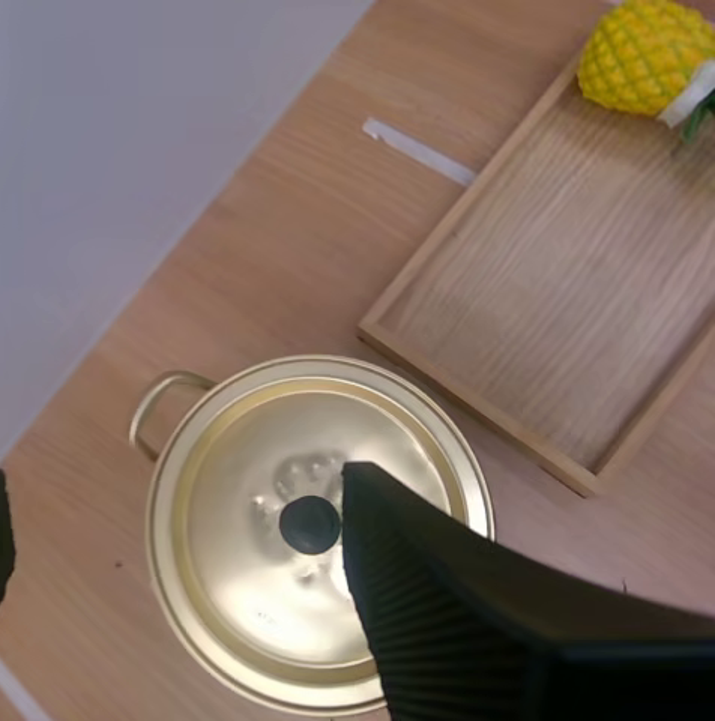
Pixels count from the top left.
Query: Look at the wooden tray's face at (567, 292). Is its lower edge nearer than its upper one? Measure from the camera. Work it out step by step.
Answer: Normal (right, down, forward): [-0.04, -0.23, -0.97]
Result: Yes
